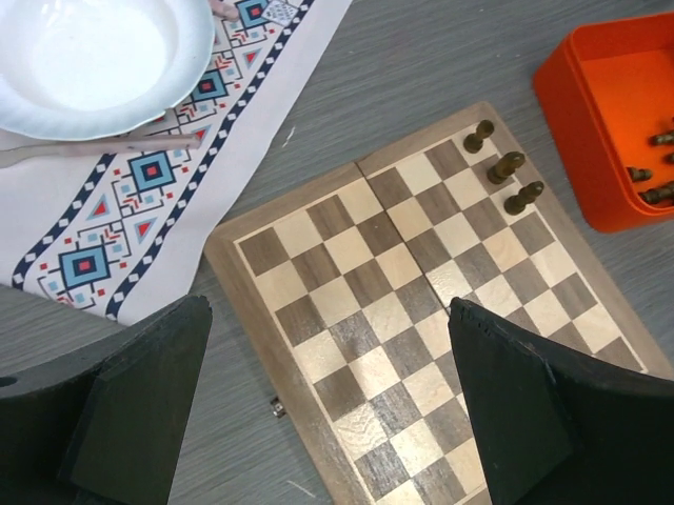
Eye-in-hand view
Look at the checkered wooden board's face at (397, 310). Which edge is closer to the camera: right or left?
The left edge

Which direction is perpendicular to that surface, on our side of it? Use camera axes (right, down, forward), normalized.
(0.09, -0.25, -0.97)

